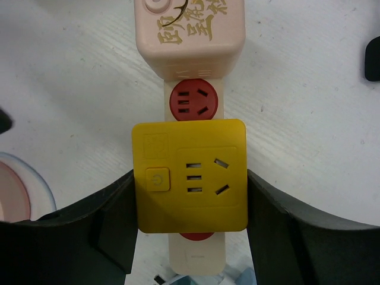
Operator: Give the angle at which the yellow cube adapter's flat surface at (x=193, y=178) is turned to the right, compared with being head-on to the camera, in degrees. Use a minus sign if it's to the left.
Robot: -1
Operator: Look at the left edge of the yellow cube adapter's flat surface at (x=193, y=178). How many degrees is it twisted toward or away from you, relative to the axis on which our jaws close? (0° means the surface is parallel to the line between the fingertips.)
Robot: 0 degrees
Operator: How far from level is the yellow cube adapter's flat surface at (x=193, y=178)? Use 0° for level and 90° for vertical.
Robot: 4 degrees
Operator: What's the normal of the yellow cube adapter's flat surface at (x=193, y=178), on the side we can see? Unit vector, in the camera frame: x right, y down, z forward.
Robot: x=-0.03, y=0.03, z=-1.00
